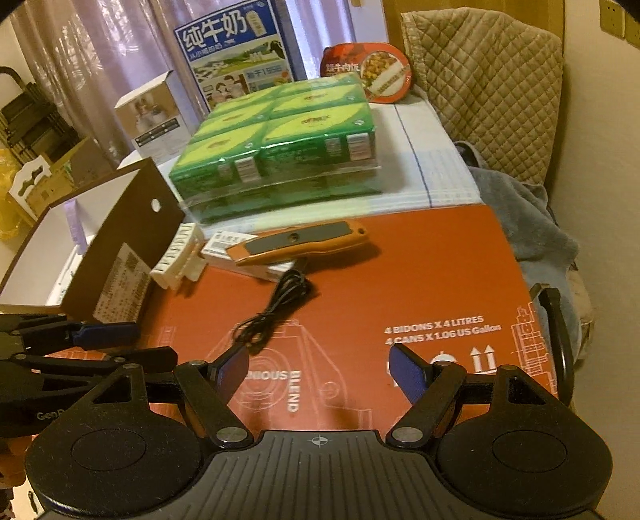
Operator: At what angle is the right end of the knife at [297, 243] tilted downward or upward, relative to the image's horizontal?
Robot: 11° up
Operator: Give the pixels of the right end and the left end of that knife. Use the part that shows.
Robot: [367, 230] and [227, 257]
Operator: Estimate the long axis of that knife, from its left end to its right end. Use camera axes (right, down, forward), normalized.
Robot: x=0.98, y=-0.18, z=-0.04
